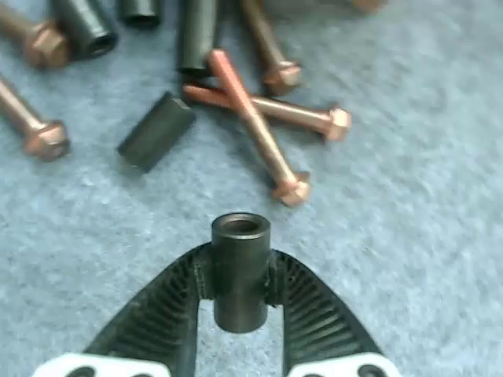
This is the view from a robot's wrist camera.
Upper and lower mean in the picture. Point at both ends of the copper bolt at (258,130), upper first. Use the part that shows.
(213,50) and (300,203)
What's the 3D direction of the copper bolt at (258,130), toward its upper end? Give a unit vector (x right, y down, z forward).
x=-0.50, y=-0.83, z=-0.23
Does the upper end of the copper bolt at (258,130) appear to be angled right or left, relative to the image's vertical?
left
